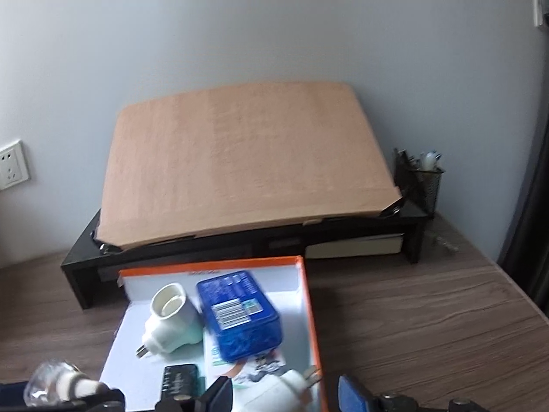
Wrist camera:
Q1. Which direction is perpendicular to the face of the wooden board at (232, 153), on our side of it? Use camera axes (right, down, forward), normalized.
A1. x=0.03, y=-0.52, z=-0.85

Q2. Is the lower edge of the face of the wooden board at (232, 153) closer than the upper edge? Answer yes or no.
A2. Yes

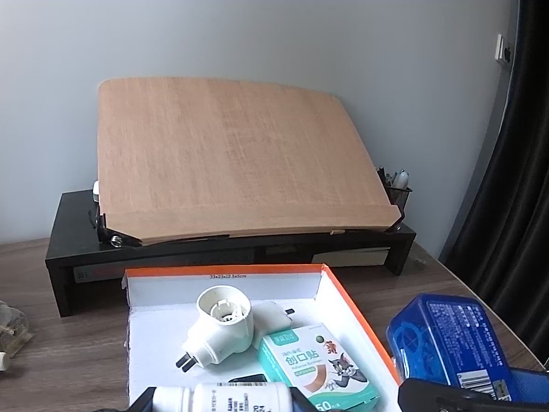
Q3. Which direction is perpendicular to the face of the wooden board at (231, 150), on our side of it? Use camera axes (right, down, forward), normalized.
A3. x=0.37, y=-0.52, z=-0.77

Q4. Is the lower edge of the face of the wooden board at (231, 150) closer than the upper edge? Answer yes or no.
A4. Yes

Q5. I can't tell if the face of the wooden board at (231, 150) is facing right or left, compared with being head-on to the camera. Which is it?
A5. Right

